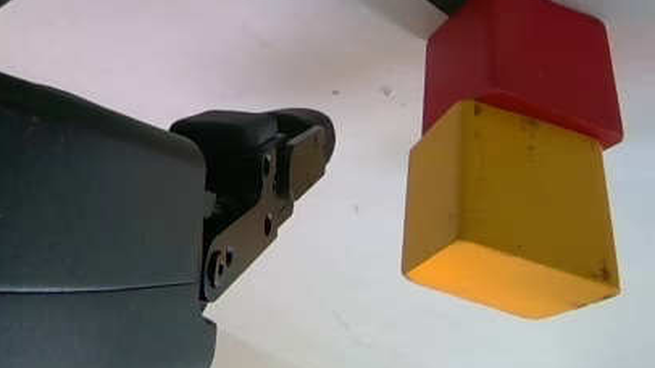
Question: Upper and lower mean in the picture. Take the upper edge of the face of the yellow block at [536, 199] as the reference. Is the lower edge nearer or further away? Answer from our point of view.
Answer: nearer

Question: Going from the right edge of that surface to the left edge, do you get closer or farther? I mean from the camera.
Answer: closer

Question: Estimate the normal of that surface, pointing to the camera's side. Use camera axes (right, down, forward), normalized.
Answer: (0.31, -0.32, -0.90)

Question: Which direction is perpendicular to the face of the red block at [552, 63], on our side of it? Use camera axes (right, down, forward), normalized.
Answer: (0.39, -0.33, -0.86)

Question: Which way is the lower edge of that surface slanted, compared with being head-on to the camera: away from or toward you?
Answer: toward

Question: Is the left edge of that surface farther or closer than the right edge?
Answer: closer

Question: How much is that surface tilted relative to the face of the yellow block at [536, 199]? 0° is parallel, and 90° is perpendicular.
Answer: 5 degrees

